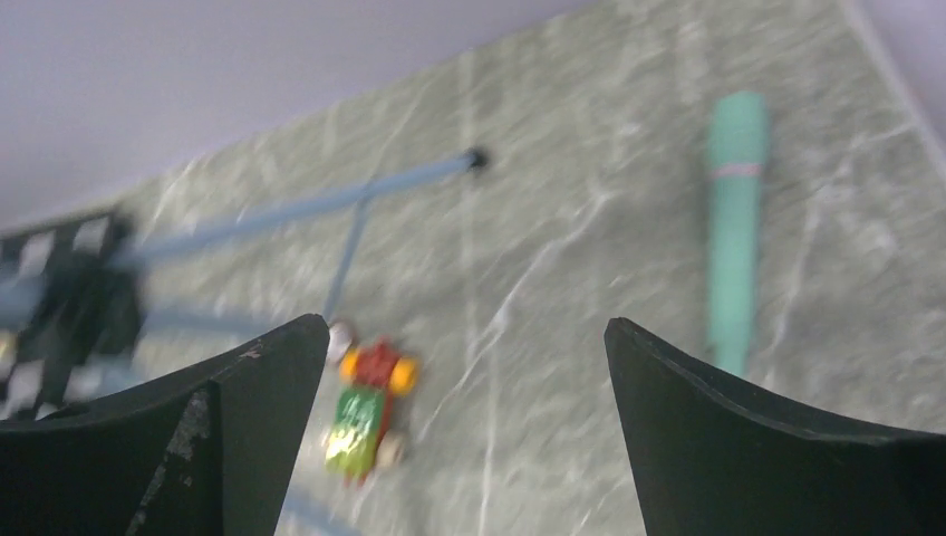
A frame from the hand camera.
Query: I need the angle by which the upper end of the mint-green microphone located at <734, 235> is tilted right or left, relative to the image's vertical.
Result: 1 deg right.
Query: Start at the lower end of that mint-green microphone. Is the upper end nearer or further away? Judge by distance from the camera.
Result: Further away.
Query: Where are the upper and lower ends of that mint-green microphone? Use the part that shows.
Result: <737, 92> and <730, 374>
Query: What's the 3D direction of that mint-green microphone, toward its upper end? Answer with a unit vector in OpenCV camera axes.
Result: x=0.10, y=-0.99, z=0.12
